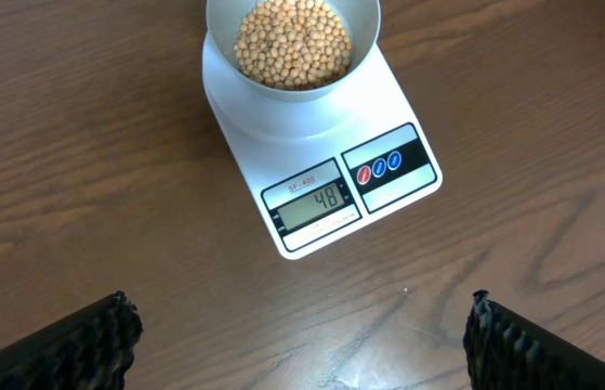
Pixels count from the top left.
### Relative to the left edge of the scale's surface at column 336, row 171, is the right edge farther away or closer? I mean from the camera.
farther away

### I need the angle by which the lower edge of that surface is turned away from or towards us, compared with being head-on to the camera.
8 degrees towards

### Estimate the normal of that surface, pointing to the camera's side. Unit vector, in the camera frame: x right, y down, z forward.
[0.08, -0.07, -0.99]

